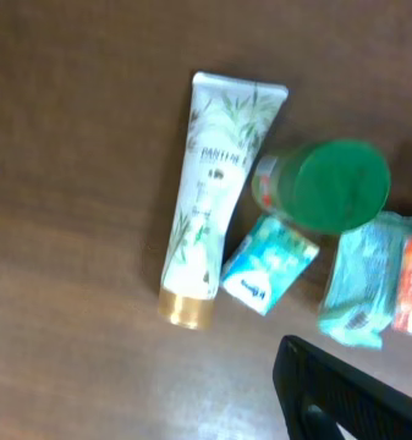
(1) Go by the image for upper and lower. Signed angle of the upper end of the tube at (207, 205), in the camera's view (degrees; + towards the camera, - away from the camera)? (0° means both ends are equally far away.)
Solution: -4
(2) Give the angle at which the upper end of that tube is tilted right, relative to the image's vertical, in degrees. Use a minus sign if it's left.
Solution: 13
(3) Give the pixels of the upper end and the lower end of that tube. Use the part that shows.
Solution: (237, 77) and (178, 325)
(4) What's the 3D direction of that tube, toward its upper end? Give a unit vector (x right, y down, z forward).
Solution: [0.22, -0.97, 0.03]
